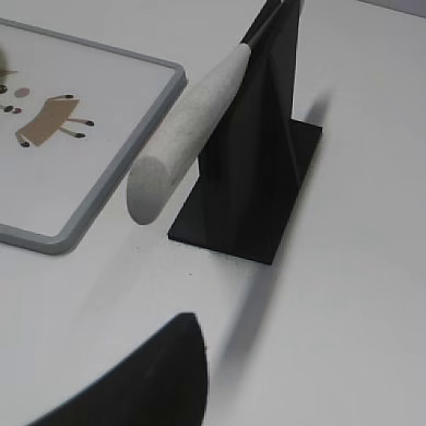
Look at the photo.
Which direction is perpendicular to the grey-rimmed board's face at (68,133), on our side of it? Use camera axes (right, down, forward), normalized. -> (-0.05, -0.64, -0.77)
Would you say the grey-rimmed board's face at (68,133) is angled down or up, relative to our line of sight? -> Up
